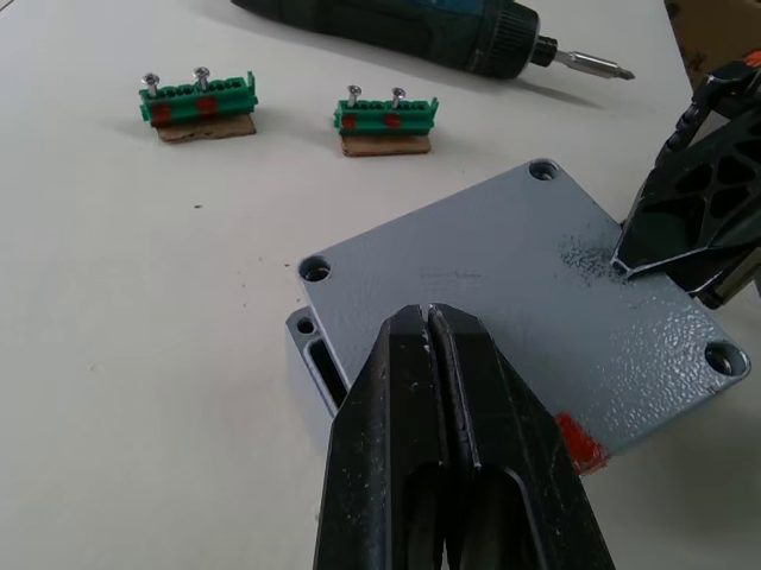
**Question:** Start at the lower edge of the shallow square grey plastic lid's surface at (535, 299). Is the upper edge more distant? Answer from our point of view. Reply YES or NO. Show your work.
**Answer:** Normal (right, down, forward): [-0.03, -0.54, -0.84]
Result: YES

